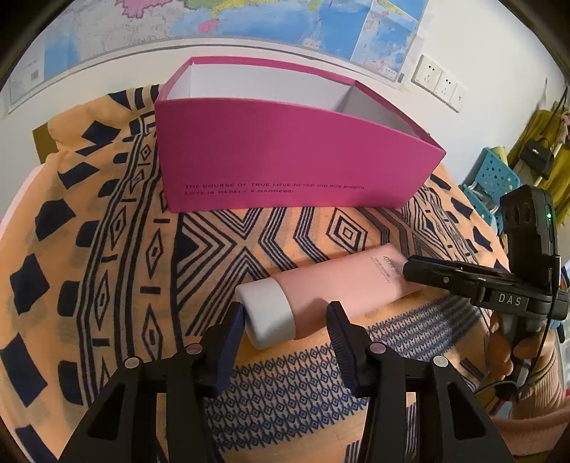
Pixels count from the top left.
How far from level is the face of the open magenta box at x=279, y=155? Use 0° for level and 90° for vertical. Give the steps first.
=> Normal (right, down, forward): (0.24, 0.80, -0.55)
Up: (0.22, -0.64, -0.74)
Result: 87°.
